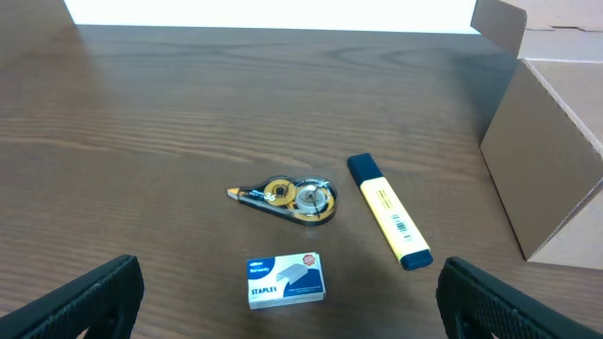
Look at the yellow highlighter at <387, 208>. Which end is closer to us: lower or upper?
lower
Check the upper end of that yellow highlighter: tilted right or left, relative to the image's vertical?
left
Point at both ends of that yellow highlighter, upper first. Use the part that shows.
<357, 153> and <420, 268>
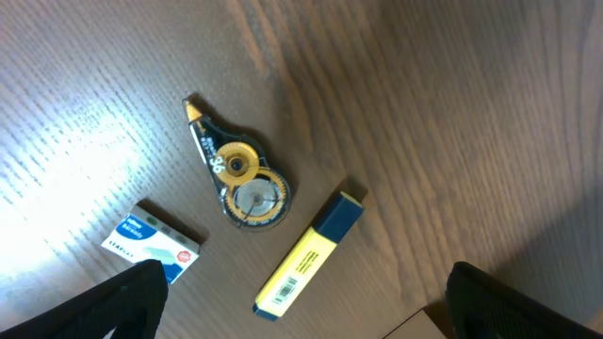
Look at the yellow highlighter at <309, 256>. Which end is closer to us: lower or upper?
upper
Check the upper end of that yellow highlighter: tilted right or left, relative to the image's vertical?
right
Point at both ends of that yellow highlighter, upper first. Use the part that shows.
<354, 199> and <260, 318>
